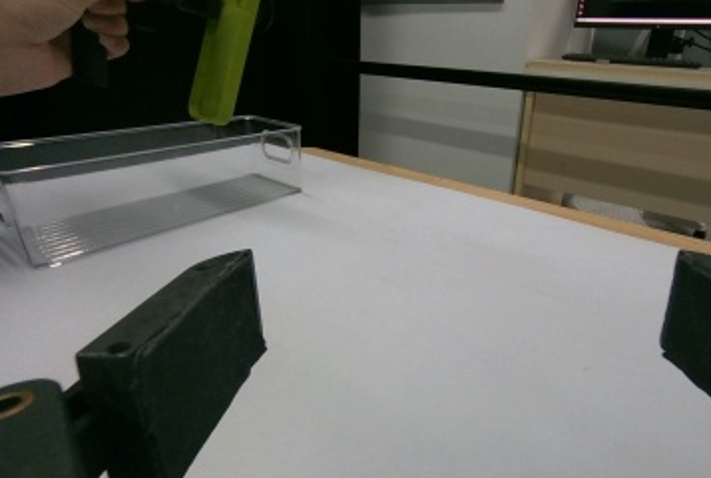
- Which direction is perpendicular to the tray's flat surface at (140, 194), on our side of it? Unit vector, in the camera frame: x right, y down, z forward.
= (0.73, 0.27, -0.63)
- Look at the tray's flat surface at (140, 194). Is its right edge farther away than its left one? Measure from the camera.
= Yes
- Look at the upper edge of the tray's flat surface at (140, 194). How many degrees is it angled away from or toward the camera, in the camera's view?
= 13° toward
